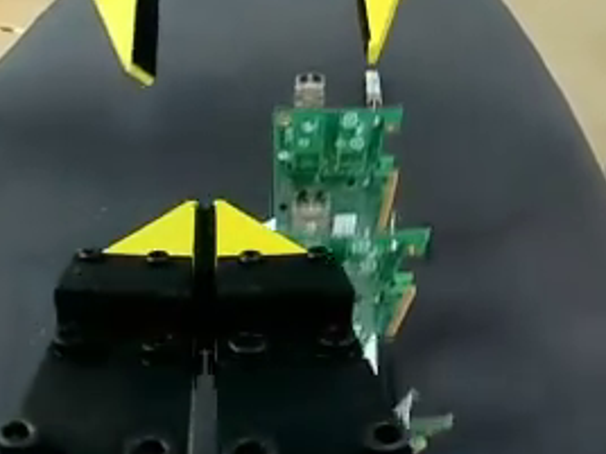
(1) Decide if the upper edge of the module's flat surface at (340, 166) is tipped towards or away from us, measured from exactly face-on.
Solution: towards
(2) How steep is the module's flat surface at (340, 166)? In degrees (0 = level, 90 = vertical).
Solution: 87°
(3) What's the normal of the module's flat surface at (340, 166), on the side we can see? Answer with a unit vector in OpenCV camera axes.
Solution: x=-0.01, y=0.77, z=-0.64
